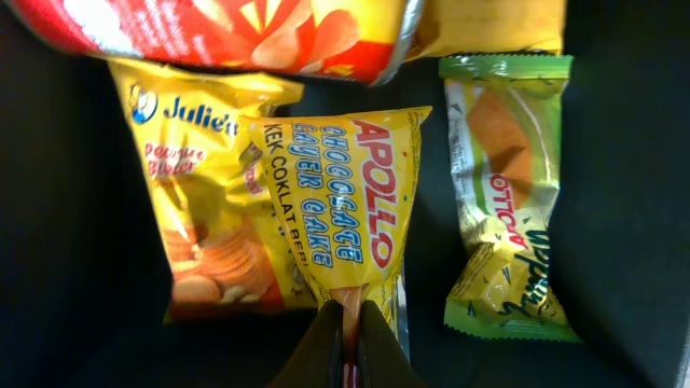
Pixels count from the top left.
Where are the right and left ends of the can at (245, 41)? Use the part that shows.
(417, 51) and (19, 29)
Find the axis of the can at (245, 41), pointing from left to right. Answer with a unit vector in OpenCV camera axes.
x=1.00, y=0.02, z=0.09
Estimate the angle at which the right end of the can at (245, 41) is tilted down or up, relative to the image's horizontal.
down by 3°
